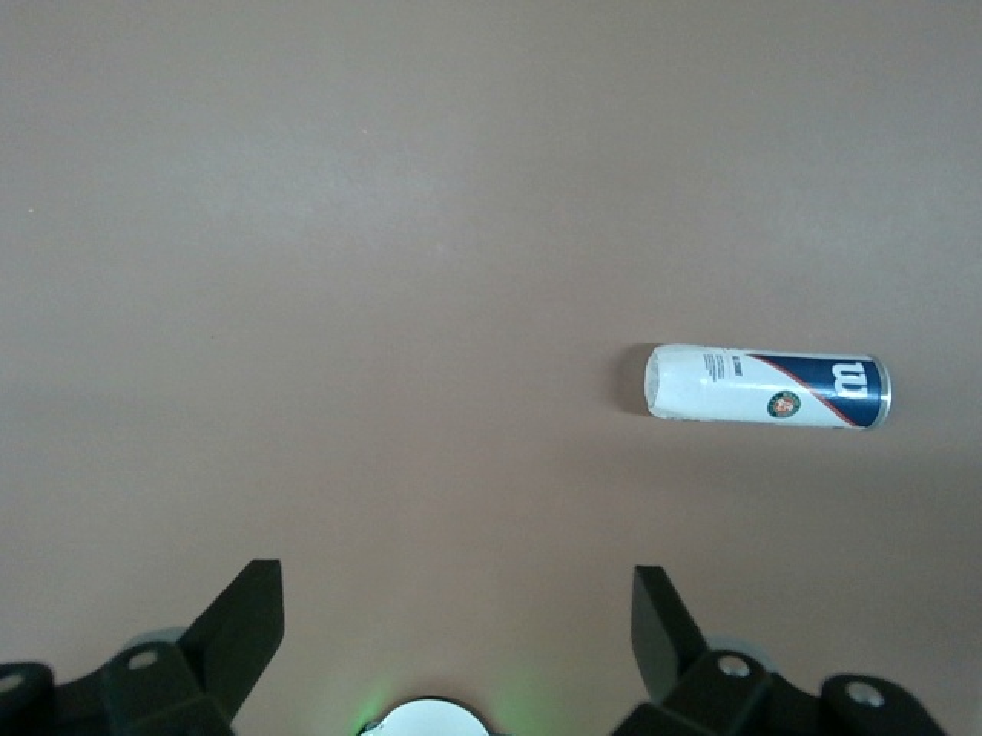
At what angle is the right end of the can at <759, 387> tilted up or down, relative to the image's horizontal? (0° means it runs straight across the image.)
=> down by 4°
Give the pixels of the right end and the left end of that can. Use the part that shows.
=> <891, 396> and <645, 380>
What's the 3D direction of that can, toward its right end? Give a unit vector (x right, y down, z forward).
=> [1.00, 0.07, -0.06]
